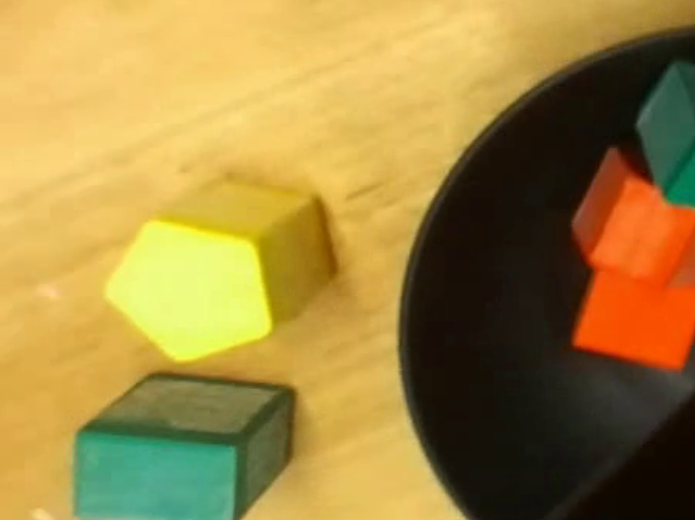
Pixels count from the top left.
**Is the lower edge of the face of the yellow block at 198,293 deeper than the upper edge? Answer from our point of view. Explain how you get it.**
Normal (right, down, forward): (-0.34, 0.32, -0.88)
Result: Yes.

